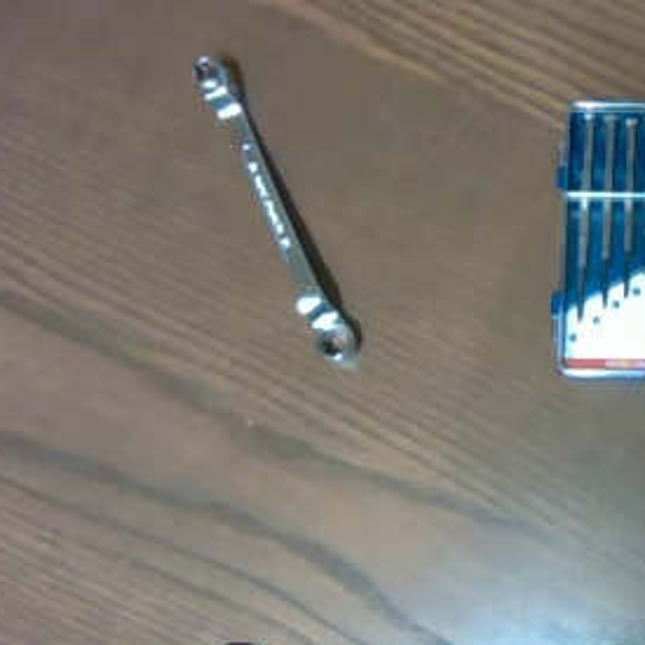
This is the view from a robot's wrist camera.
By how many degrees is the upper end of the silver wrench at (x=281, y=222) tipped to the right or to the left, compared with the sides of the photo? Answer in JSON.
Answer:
{"direction": "left", "degrees": 24}
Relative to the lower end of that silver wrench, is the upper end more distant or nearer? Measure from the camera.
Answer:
more distant
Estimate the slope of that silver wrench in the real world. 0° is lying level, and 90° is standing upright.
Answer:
1°
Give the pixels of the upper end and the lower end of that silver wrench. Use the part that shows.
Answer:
(x=208, y=56) and (x=344, y=367)
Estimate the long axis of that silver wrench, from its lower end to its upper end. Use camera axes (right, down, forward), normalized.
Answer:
[-0.34, -0.86, 0.38]
